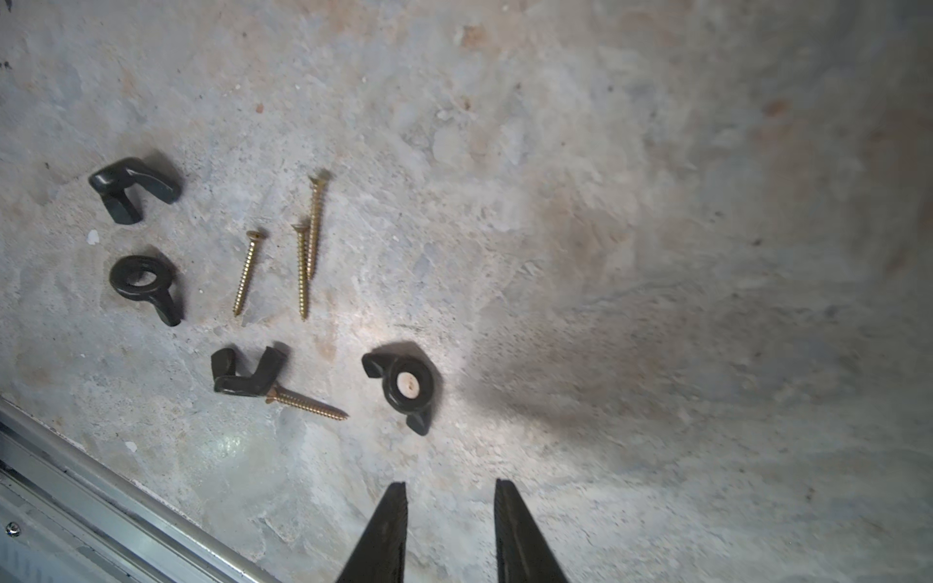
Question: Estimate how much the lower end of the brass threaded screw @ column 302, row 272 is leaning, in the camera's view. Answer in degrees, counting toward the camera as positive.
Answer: -12

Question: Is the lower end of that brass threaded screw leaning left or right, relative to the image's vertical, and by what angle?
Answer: Right by 1°

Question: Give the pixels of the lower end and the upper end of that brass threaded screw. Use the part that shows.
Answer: column 303, row 319 and column 302, row 224

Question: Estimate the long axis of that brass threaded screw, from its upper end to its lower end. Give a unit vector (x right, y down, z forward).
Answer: [-0.13, 0.97, 0.23]

